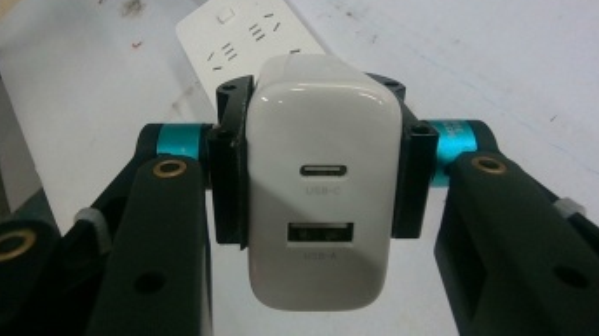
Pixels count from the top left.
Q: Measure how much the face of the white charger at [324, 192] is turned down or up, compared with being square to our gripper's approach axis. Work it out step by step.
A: Normal (right, down, forward): x=0.03, y=0.35, z=-0.94
Fingers: x=-0.06, y=-0.41, z=0.91
Result: 4° up.
